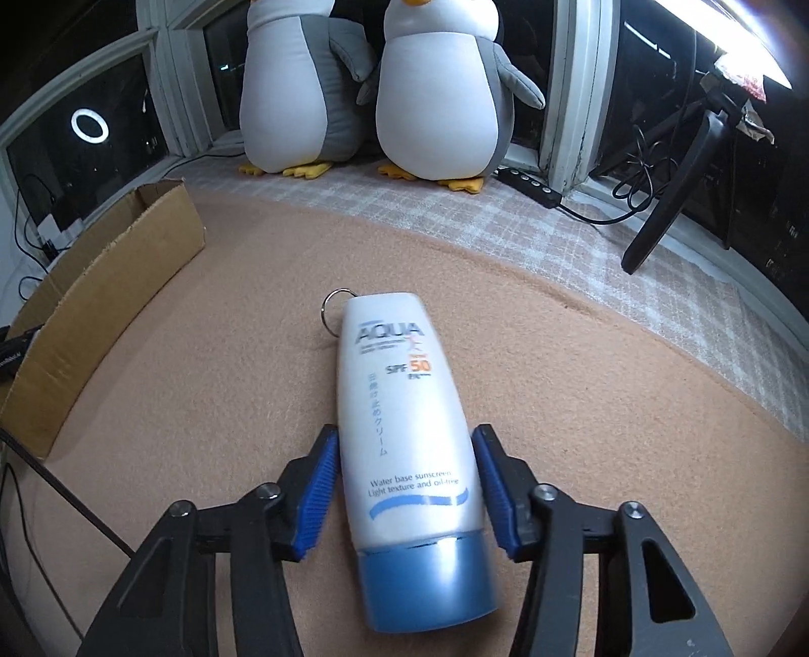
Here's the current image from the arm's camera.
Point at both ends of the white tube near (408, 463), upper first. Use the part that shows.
(391, 292) and (427, 630)
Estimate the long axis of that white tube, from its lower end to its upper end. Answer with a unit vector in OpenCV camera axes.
[-0.09, -0.75, 0.65]
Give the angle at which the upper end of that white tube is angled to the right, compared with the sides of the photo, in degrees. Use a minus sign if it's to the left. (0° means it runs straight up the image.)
-6
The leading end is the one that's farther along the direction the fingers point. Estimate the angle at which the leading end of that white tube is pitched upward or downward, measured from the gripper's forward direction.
Upward by 38 deg
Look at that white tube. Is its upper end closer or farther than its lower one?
Farther
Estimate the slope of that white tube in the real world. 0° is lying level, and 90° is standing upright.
2 deg
